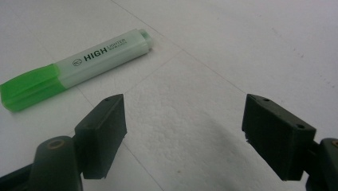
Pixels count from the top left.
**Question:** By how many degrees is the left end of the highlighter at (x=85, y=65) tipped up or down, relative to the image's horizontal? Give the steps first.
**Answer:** Ends: left (x=0, y=102); right (x=150, y=36)
Result: down by 24°

